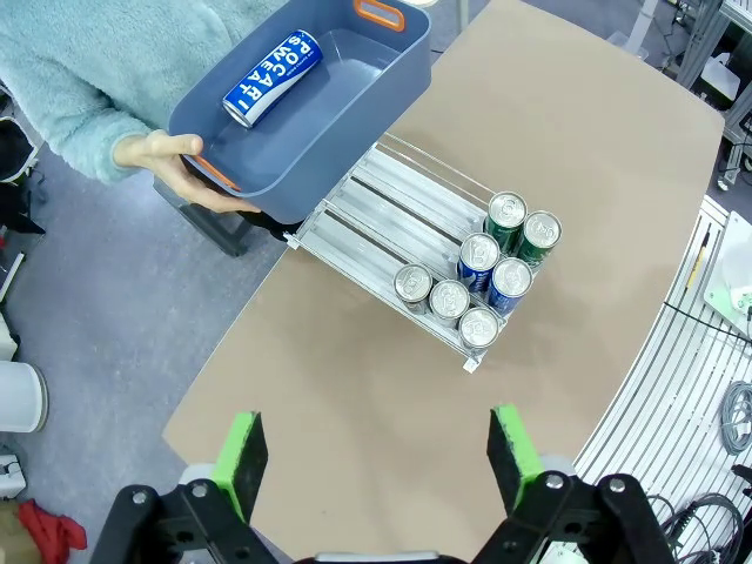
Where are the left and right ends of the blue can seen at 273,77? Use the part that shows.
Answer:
233,117 and 315,40
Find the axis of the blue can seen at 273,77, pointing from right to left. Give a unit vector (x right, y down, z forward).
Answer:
[-0.65, 0.76, -0.08]
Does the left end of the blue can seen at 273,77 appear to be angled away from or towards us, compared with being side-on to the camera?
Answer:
Towards.
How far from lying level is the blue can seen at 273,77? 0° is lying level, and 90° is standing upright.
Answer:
1 degree.
